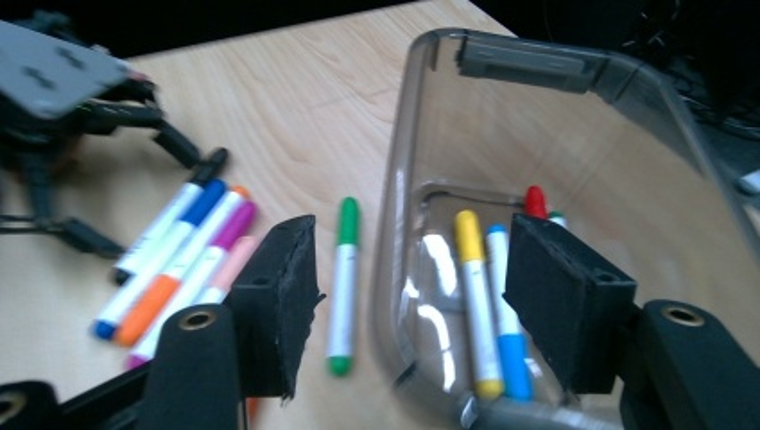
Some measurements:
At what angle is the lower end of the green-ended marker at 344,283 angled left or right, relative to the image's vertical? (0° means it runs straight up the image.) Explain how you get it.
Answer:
Ends: lower 336,375; upper 351,197
Result: Left by 5°.
